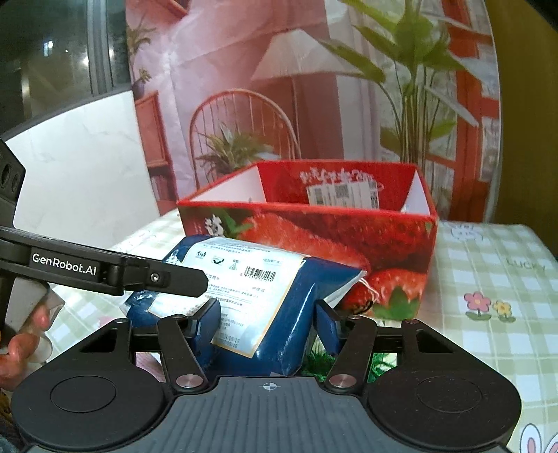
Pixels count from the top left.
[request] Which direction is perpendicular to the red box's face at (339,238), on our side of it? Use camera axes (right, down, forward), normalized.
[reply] [-0.42, 0.43, -0.80]
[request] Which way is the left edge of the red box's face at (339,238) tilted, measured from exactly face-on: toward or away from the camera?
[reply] Away
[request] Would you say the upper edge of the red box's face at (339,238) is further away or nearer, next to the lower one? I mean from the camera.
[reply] Nearer
